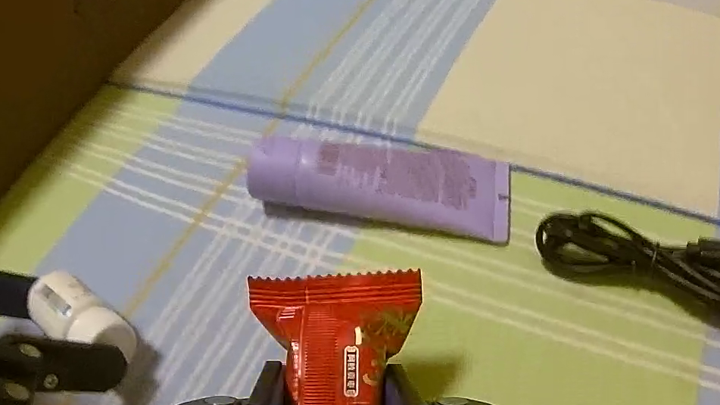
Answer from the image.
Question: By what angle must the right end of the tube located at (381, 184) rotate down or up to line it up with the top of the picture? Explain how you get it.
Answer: Ends: right (514, 203); left (248, 167)
Result: turn it 8° up

